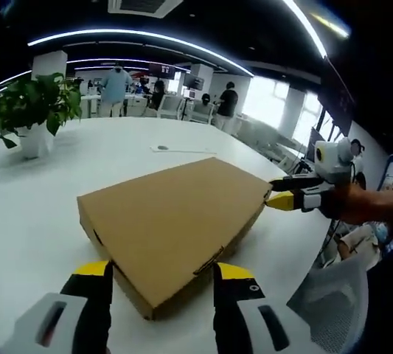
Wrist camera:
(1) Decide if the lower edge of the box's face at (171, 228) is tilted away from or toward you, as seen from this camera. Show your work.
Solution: Normal (right, down, forward): x=0.21, y=-0.86, z=-0.46
Result: toward
